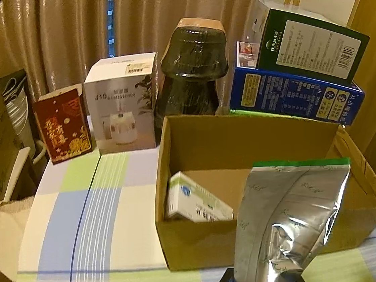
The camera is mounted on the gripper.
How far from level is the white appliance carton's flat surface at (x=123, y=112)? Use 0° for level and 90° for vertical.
89 deg.

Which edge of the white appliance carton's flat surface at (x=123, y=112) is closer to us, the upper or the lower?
The upper edge.

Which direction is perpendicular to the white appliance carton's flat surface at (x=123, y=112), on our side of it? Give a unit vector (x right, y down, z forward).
x=0.09, y=0.61, z=-0.79

